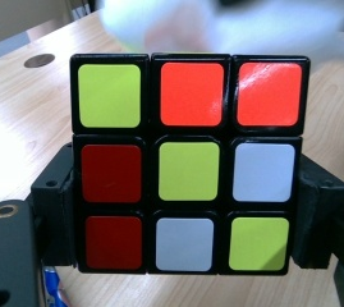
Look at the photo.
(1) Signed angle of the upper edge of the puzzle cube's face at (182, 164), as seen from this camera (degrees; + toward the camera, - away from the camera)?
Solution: 10
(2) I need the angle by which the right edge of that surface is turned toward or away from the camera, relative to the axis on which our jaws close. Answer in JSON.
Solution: {"direction": "toward", "degrees": 2}
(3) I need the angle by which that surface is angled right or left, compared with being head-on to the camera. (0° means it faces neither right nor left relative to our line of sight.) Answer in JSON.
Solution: {"direction": "right", "degrees": 5}
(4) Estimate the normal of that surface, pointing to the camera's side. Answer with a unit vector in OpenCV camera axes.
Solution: (0.05, 0.14, -0.99)
